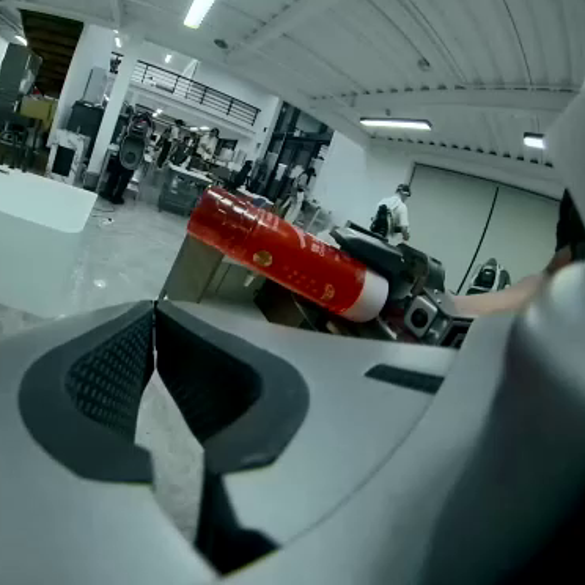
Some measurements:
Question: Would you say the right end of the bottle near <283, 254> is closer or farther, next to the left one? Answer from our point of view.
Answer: Farther.

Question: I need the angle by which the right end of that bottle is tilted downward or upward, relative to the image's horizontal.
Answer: 30 deg down.

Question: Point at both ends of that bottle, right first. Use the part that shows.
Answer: <381, 311> and <196, 203>

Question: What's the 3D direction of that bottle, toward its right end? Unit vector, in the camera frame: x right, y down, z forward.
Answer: [0.79, 0.45, 0.42]

